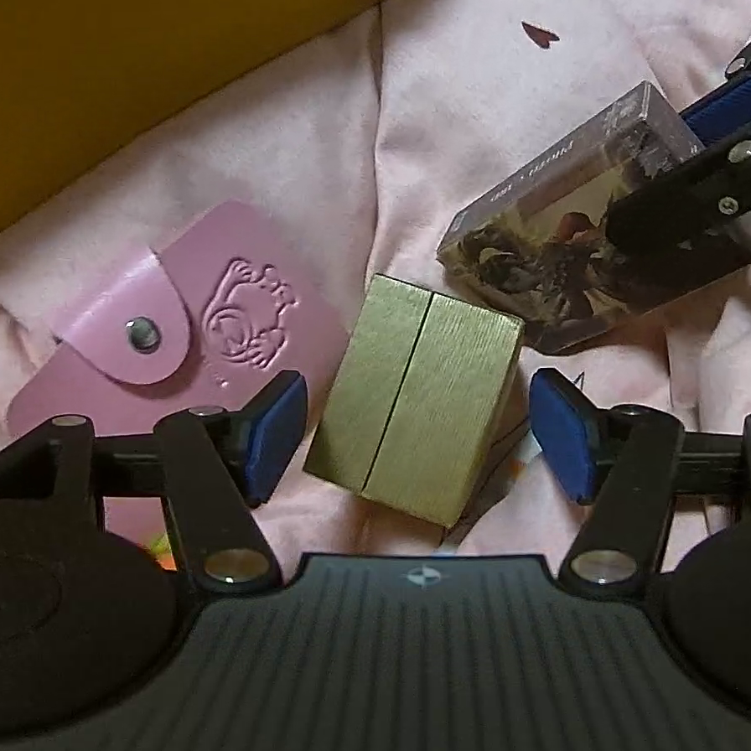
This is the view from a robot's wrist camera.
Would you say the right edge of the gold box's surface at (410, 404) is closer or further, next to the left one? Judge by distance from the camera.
Closer
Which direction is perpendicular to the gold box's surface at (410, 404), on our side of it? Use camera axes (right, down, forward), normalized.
(-0.20, -0.06, -0.98)
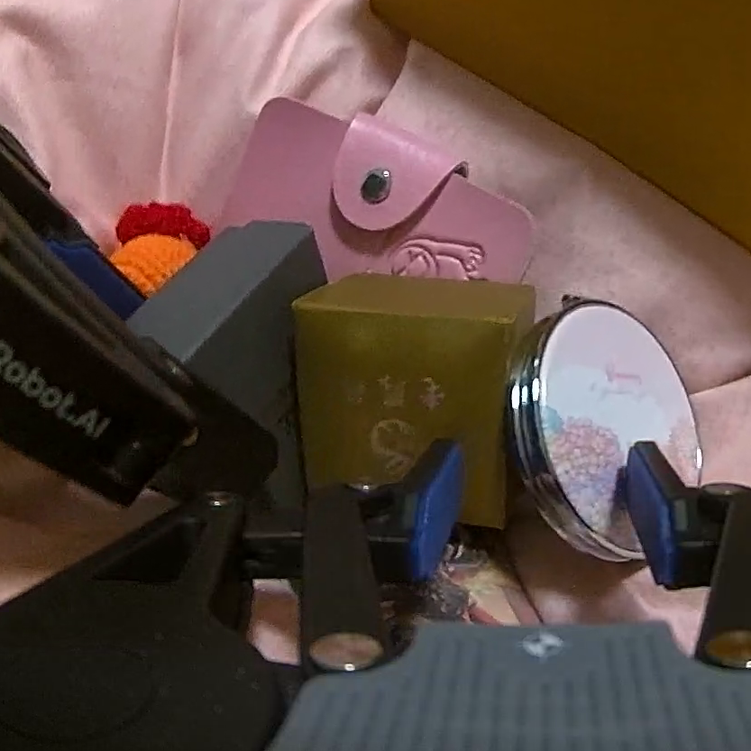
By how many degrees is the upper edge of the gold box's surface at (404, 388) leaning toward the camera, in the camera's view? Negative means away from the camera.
16
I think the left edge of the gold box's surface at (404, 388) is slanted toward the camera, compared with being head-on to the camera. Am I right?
No
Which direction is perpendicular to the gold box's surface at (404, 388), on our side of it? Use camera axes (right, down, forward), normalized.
(-0.40, 0.23, -0.89)
